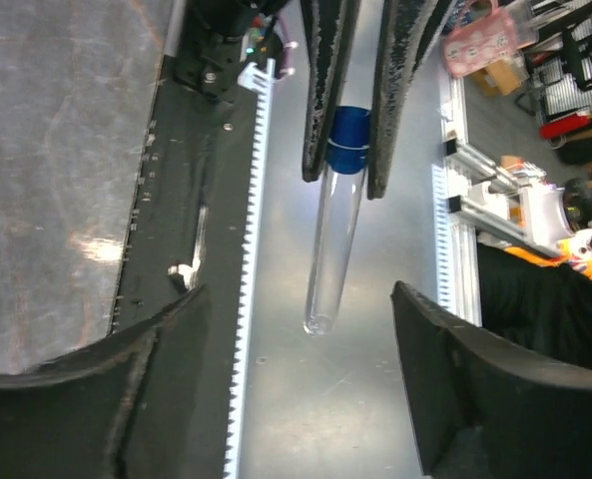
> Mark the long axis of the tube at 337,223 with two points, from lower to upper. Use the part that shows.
322,337 and 352,106
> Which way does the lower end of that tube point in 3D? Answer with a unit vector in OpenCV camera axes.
x=-0.06, y=0.83, z=0.55
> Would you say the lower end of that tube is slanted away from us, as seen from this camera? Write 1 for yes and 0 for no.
1
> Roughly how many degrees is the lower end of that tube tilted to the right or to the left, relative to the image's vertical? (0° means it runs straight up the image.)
7° to the left
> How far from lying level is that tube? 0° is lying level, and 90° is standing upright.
38°
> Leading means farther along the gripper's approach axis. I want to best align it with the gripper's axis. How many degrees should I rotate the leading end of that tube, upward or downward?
turn it 73° downward
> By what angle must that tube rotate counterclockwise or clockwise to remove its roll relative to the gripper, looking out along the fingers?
turn it 5° counterclockwise
